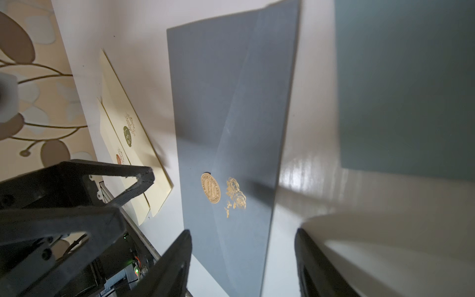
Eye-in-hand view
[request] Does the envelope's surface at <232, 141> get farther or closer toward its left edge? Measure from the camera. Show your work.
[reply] Normal (right, down, forward): x=-0.63, y=0.28, z=-0.72
Result: Farther.
